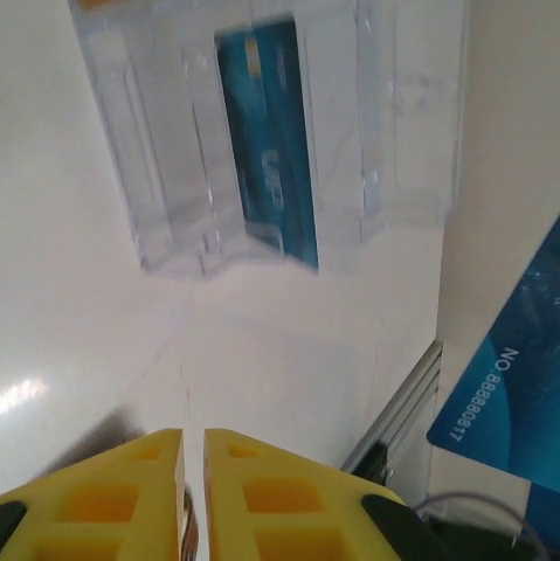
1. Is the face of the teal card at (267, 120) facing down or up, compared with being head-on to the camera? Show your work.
Normal (right, down, forward): [-0.51, 0.48, -0.71]
Result: Down
